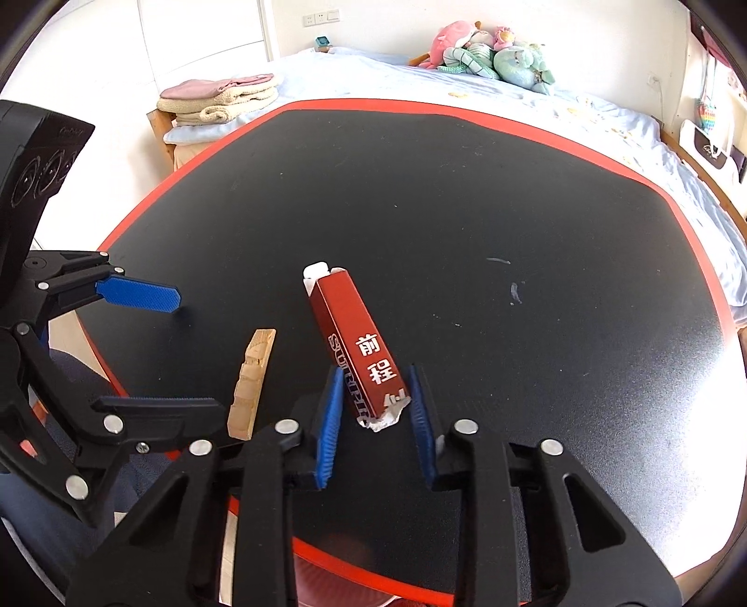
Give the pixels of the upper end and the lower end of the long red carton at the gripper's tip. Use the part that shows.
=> [321, 260] and [391, 425]
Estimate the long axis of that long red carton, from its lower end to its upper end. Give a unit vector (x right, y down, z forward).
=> x=-0.38, y=-0.76, z=0.53
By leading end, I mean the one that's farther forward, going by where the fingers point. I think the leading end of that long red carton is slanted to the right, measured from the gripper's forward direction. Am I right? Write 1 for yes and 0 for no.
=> 0
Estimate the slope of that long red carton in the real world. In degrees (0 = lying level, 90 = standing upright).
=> 2 degrees
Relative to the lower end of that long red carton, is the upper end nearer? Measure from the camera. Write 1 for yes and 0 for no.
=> 0
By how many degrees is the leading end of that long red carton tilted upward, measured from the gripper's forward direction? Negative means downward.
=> 40
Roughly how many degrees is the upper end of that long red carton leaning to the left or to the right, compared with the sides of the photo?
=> To the left by 23 degrees
